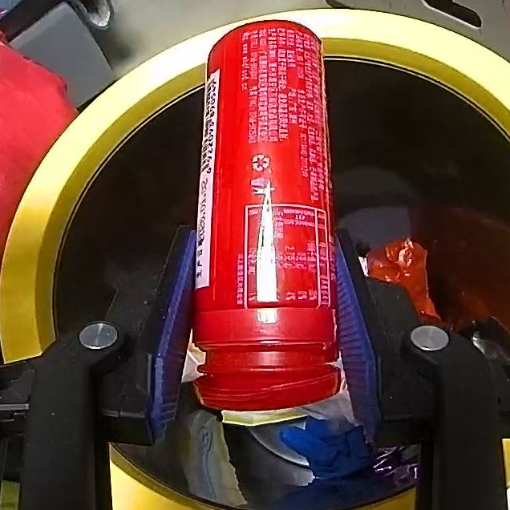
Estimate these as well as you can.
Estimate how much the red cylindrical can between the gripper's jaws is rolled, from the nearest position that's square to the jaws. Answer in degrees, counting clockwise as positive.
0
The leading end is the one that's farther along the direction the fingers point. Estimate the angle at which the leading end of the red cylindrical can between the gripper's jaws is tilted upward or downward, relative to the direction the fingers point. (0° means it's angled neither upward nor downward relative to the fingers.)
47° upward
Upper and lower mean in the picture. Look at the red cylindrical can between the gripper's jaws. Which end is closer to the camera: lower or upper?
the lower end
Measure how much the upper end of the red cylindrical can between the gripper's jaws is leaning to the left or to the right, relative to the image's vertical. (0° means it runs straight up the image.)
0°
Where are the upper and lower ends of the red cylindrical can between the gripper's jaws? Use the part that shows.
column 264, row 21 and column 265, row 410
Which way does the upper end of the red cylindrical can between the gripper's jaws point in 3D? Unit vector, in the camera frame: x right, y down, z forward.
(0.00, -0.97, 0.23)
